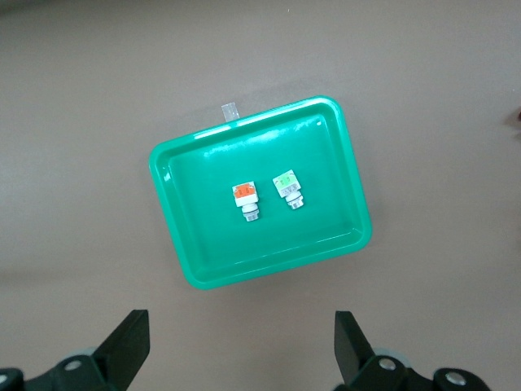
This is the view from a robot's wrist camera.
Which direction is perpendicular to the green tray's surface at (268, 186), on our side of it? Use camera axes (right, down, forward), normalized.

x=-0.06, y=0.11, z=-0.99

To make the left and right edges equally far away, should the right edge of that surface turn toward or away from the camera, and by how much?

turn it away from the camera by 2°

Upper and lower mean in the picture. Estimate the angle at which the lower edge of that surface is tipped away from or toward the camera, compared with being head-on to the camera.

away by 5°

